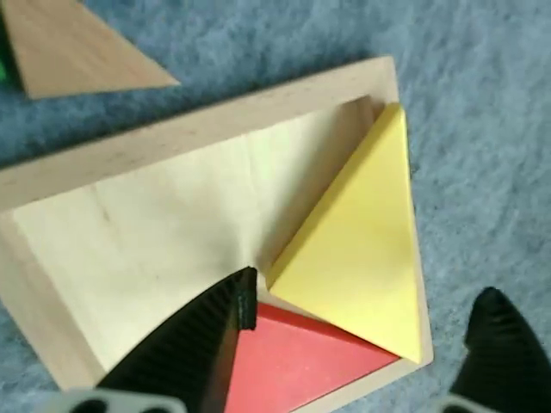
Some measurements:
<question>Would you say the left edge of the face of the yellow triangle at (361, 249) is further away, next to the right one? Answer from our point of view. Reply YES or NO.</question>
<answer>NO</answer>
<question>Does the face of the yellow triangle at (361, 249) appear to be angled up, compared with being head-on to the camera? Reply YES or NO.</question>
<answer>NO</answer>
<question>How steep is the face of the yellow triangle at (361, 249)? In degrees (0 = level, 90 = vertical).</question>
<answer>3°</answer>
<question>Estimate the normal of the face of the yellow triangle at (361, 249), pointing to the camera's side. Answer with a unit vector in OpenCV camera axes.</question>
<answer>[0.26, 0.34, -0.90]</answer>
